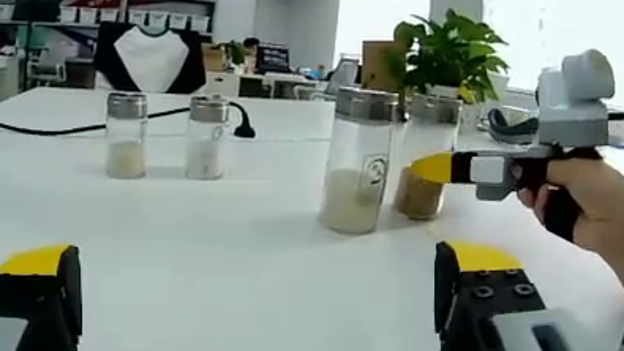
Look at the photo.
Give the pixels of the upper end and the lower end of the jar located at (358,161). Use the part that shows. (366,90) and (347,233)
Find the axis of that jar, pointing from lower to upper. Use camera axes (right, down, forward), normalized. (0.10, -0.95, -0.31)
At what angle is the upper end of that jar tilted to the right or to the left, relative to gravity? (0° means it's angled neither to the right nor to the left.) left by 2 deg
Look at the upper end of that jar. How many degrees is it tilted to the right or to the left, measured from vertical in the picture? right by 8 deg
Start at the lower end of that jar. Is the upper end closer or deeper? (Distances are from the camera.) closer
